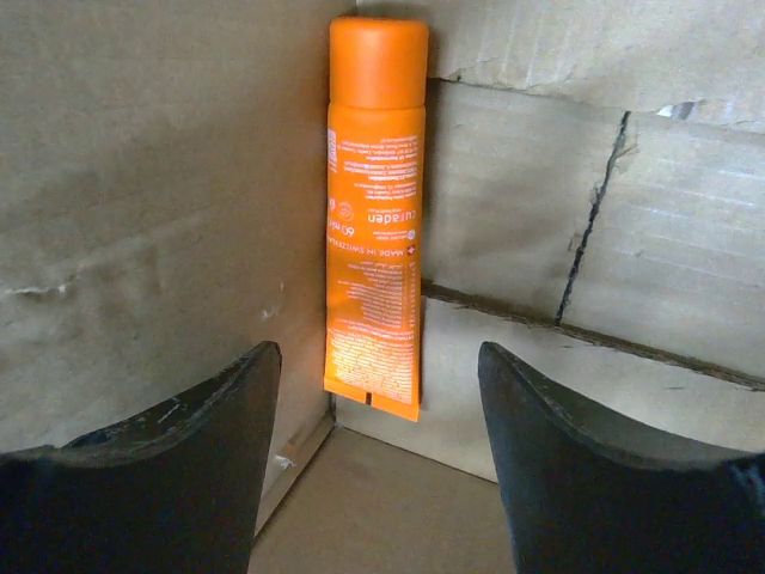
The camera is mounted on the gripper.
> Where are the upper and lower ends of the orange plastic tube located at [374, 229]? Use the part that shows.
[379, 18] and [370, 420]
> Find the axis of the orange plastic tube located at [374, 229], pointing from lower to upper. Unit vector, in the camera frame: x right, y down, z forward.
[0.03, -0.86, -0.50]
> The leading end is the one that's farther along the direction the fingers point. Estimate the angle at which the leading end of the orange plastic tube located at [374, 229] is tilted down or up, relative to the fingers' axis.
71° up
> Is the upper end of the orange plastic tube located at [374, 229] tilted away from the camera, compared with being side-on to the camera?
No
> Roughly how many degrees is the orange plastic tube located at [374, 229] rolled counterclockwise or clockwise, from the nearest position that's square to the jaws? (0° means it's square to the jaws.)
3° clockwise
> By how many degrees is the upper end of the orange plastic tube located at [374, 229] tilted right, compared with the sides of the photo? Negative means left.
1
